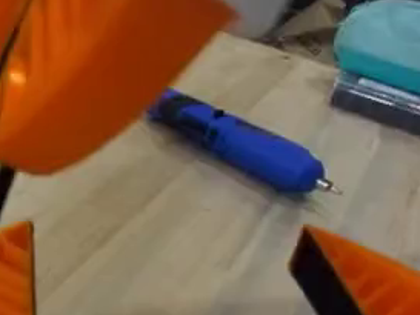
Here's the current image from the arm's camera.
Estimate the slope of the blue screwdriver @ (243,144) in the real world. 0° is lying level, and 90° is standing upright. 1°
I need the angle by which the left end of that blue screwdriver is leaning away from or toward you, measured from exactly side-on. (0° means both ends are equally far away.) away from me by 20°
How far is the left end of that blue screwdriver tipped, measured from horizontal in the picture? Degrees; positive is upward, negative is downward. 27
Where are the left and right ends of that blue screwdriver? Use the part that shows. (155,100) and (340,193)
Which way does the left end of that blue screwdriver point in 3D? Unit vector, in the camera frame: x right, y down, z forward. [-0.81, -0.46, 0.37]
